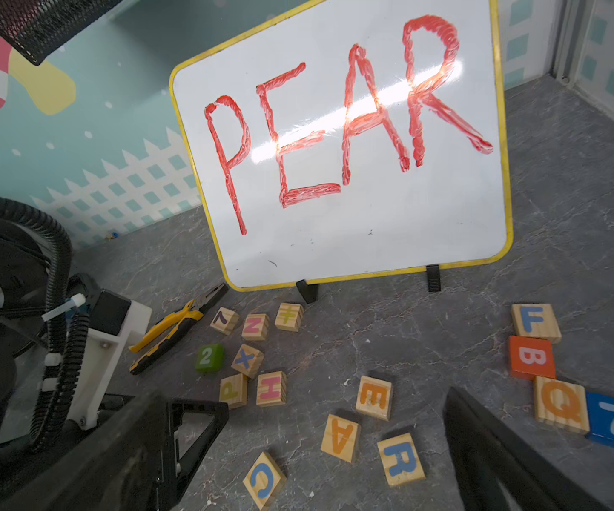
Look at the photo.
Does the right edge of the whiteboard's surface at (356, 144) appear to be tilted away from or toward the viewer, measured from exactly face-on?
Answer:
Toward
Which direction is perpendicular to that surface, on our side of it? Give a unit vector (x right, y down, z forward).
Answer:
x=-0.30, y=0.28, z=-0.91
